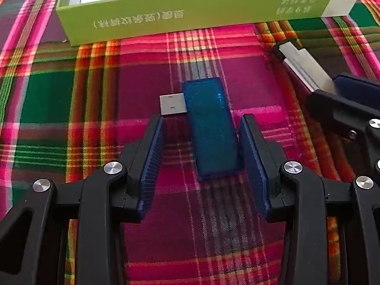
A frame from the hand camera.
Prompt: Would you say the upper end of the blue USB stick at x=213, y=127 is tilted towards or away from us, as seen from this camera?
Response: Away from us

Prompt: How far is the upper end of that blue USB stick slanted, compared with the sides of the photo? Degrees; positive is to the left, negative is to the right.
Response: 9

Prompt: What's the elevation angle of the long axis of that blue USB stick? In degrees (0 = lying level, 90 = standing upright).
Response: 4°

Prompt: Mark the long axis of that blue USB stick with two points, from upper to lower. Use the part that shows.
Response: x=204, y=77 and x=221, y=177

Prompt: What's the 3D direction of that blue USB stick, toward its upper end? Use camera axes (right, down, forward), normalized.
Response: x=-0.12, y=-0.97, z=0.23

